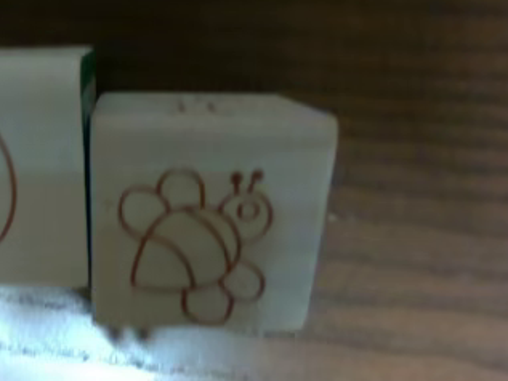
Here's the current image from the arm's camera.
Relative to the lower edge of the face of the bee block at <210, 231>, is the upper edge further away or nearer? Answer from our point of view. Nearer.
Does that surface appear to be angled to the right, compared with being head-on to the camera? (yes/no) Yes.
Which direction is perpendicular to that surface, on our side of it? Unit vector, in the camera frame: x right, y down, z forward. x=0.21, y=0.26, z=-0.94
